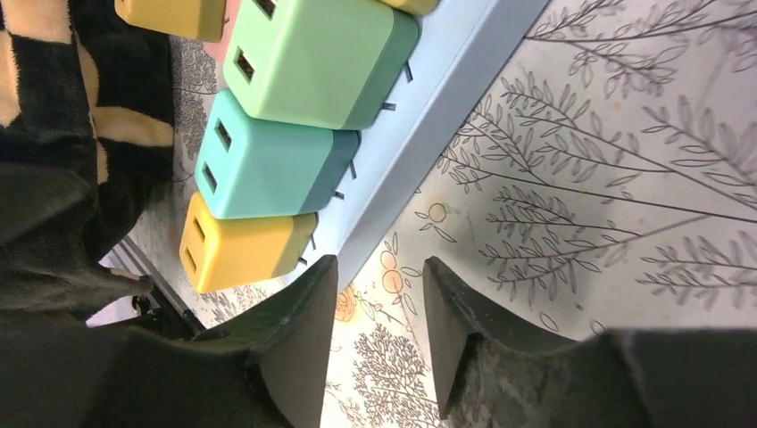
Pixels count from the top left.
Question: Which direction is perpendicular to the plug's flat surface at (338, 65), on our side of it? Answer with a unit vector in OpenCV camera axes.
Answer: (0.50, 0.74, -0.45)

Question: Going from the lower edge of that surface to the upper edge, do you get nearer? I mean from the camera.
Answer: Yes.

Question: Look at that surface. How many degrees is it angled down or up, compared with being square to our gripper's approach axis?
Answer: Down by 10°.

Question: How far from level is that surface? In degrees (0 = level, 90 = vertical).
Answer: 88°.

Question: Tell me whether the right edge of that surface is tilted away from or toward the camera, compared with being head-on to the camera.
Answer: Away.

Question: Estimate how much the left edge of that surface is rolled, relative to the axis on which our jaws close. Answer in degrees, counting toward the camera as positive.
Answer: 30

